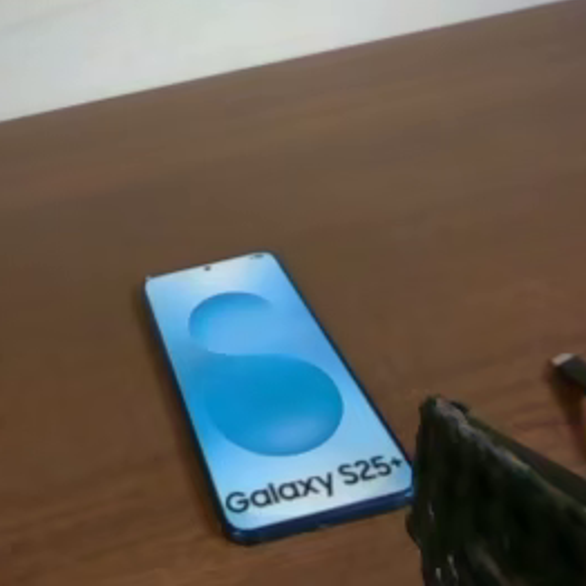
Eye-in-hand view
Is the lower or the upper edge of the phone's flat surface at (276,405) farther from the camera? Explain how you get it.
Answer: Normal (right, down, forward): x=-0.02, y=-0.76, z=-0.65
Result: Upper
